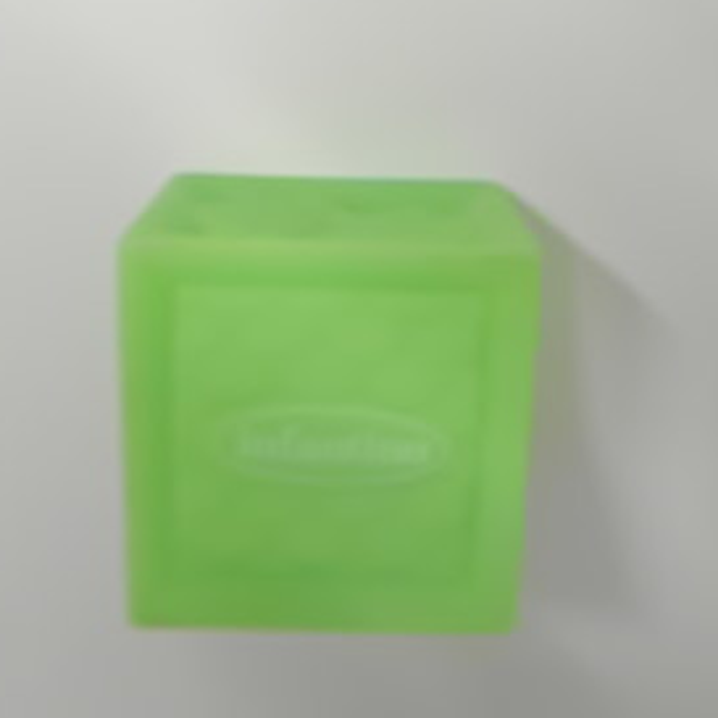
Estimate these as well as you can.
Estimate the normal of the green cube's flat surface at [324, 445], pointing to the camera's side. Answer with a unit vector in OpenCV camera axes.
x=-0.05, y=0.21, z=-0.98
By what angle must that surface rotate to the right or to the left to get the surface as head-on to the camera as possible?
turn it right by 5°
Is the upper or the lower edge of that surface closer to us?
upper
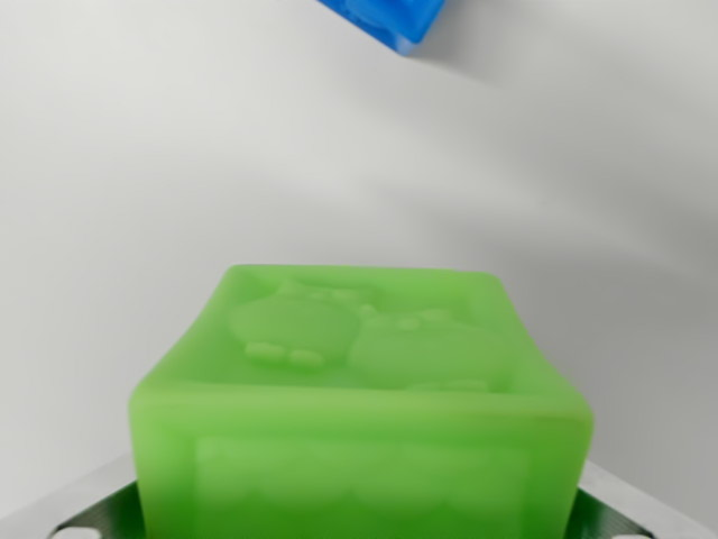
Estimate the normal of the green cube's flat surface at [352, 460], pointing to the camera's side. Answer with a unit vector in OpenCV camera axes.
x=-0.01, y=0.42, z=-0.91
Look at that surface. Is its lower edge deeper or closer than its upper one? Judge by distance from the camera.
deeper
